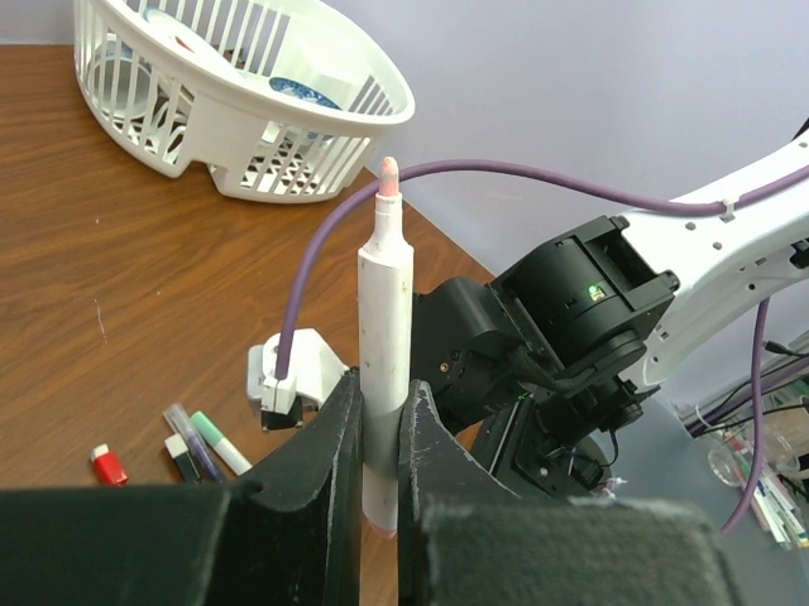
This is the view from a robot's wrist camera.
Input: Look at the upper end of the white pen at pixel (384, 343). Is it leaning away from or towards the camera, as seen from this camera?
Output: Towards
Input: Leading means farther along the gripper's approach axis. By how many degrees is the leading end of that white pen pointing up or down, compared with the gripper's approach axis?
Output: 66 deg up
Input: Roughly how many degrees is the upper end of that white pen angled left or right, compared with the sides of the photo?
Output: 1 deg right
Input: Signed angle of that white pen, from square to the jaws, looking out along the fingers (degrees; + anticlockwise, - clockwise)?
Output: -2
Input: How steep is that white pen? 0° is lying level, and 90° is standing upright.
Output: 56 deg
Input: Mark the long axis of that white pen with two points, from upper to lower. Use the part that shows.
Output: (388, 158) and (380, 537)
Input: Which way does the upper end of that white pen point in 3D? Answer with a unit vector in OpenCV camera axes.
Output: (0.04, -0.92, -0.40)
